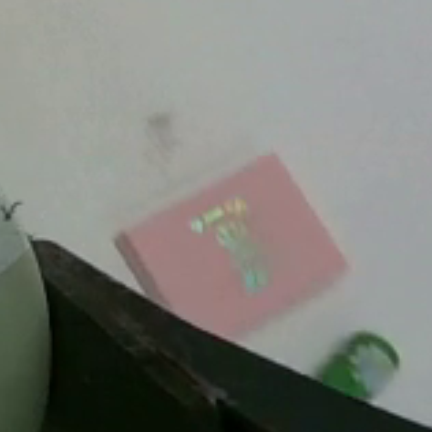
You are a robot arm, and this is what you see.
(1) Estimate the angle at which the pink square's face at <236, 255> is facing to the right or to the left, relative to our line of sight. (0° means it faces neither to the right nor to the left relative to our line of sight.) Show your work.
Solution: Normal (right, down, forward): (0.49, -0.25, -0.84)
Result: Right by 31°
